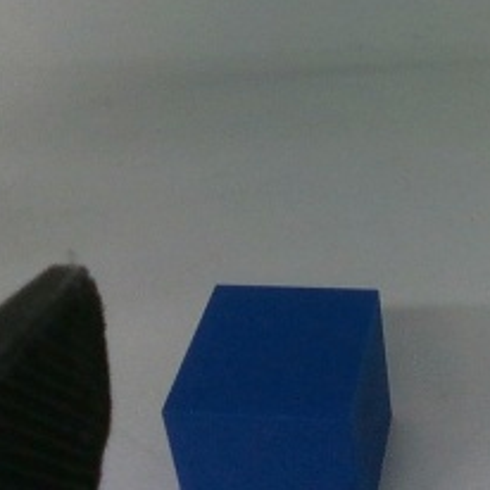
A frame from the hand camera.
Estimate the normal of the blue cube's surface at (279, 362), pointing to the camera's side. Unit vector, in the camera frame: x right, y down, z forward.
x=-0.15, y=-0.78, z=-0.60
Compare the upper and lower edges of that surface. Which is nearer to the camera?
lower
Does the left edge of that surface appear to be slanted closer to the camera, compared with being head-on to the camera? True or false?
false
